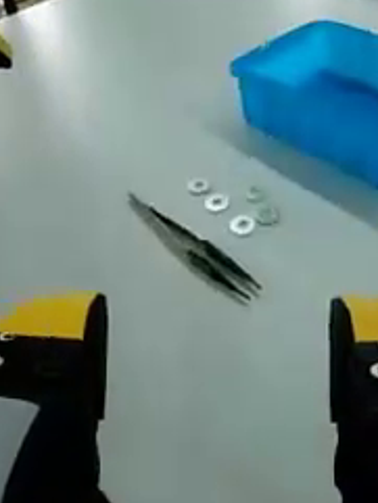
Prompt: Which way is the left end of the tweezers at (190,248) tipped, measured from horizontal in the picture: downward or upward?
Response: Upward.

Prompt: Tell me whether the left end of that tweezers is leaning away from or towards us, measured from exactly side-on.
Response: Away from us.

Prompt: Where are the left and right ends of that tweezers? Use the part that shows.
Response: (127,197) and (256,297)

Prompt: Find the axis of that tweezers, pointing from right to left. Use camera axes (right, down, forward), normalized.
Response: x=-0.64, y=-0.51, z=0.58

